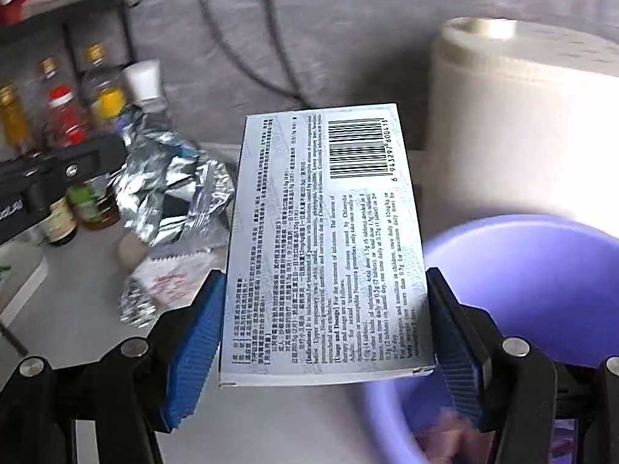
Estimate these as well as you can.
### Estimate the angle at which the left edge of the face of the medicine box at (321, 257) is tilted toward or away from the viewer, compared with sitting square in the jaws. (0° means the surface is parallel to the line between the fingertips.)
6° away

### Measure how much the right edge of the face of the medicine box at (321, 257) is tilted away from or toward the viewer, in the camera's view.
6° toward

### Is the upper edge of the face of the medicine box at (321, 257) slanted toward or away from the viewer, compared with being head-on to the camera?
Away

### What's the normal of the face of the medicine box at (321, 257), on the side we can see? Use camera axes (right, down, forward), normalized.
(-0.12, -0.45, -0.88)

